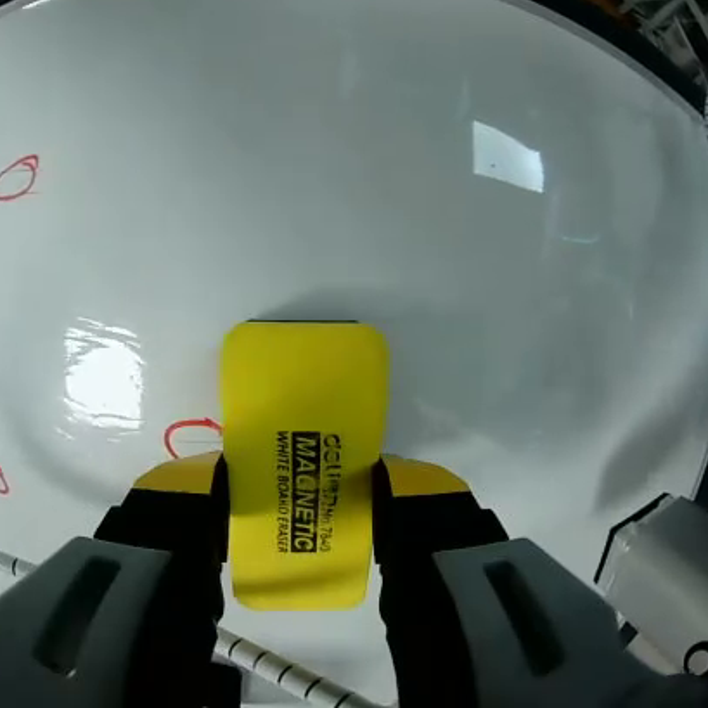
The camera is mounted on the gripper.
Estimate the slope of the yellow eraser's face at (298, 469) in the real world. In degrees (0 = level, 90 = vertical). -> 5 degrees
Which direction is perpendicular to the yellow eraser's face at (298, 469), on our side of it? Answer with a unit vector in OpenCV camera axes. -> [0.15, 0.06, -0.99]
